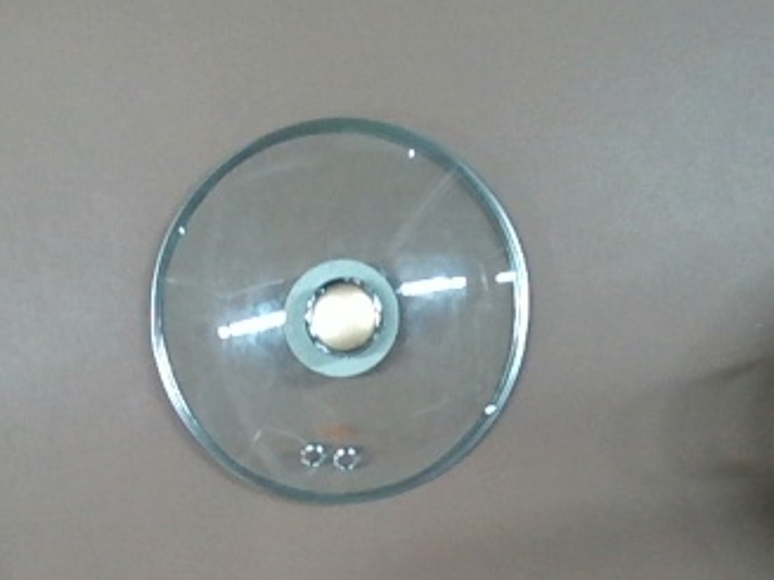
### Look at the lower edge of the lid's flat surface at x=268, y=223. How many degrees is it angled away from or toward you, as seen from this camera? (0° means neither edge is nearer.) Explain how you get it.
Normal (right, down, forward): x=0.12, y=-0.07, z=-0.99
Result: 8° toward me.

